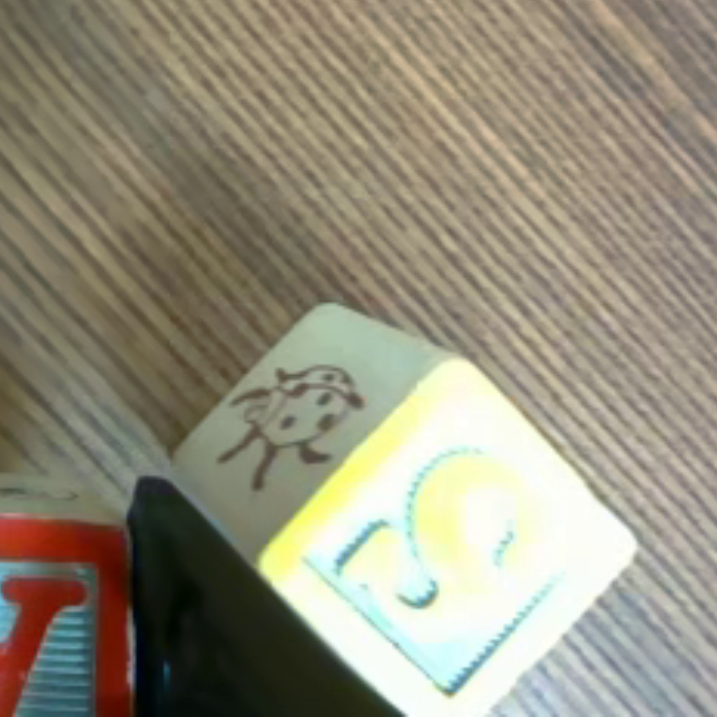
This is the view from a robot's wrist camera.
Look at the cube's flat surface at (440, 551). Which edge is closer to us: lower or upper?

upper

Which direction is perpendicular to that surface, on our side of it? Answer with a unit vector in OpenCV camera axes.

(0.43, 0.23, -0.87)

